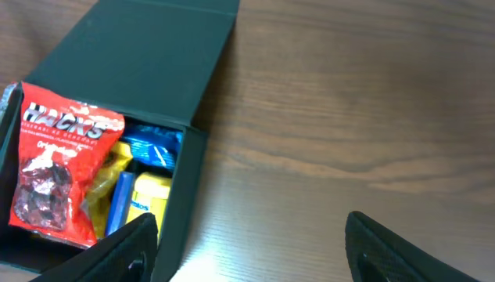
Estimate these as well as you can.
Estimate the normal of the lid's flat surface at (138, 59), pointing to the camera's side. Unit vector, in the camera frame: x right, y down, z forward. x=0.01, y=-0.50, z=-0.86
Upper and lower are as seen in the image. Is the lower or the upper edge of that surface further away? upper
